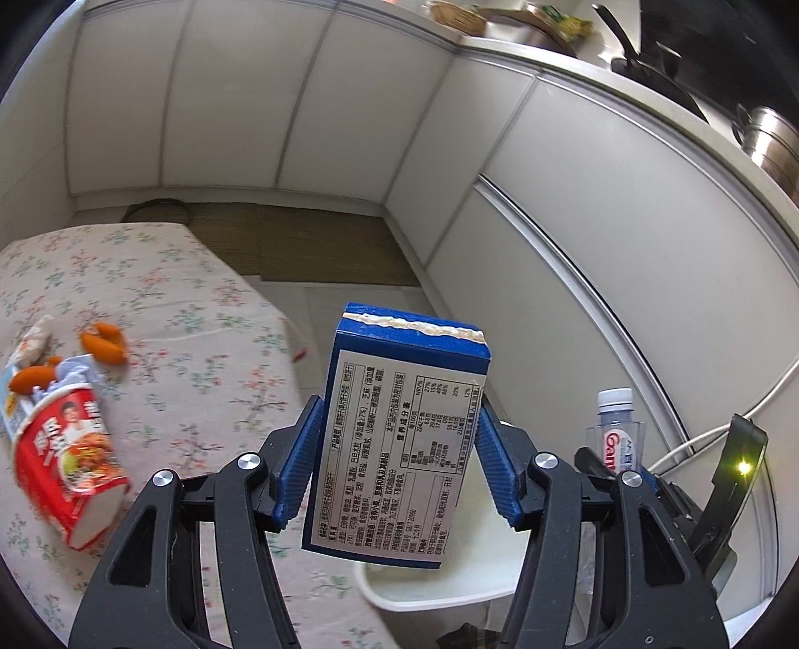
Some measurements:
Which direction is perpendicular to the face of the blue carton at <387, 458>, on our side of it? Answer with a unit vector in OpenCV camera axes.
x=0.10, y=-0.12, z=-0.99

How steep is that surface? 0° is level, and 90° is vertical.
40°

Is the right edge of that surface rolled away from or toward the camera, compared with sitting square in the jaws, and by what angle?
5° away

